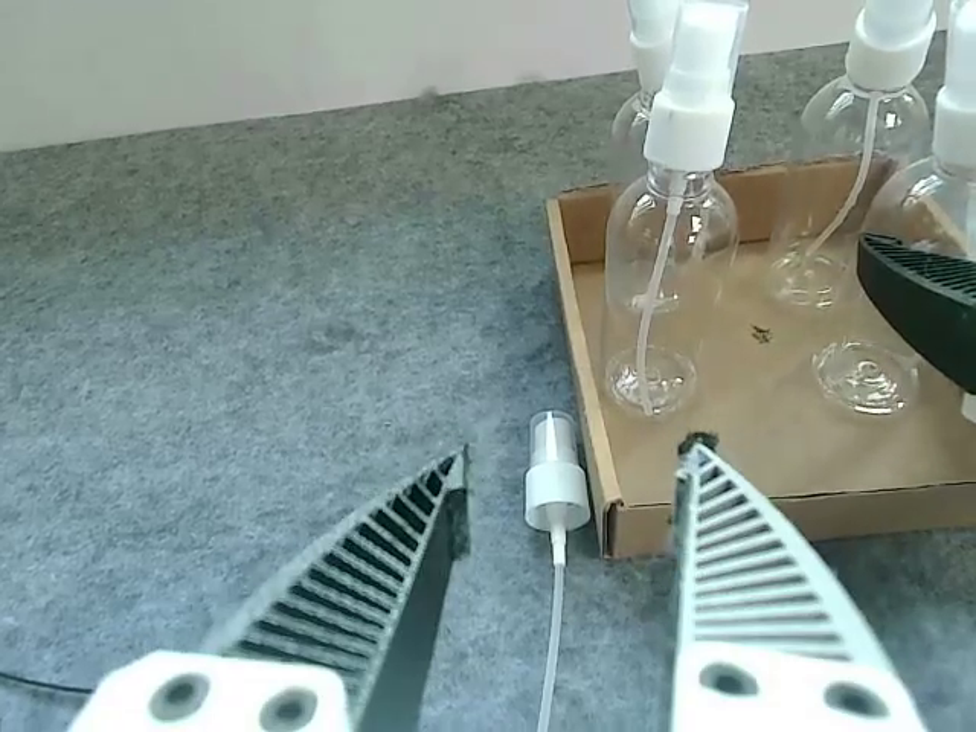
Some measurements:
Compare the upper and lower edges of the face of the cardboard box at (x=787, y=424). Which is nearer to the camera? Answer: The lower edge.
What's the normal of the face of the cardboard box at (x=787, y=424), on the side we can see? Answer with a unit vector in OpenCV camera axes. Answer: (-0.11, -0.62, -0.78)
